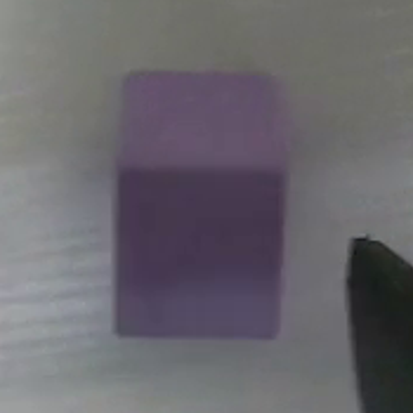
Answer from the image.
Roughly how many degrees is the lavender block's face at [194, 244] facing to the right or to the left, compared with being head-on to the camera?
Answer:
0°
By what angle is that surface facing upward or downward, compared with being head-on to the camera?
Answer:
24° down
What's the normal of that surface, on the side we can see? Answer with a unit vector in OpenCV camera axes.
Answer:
x=0.02, y=0.37, z=-0.93
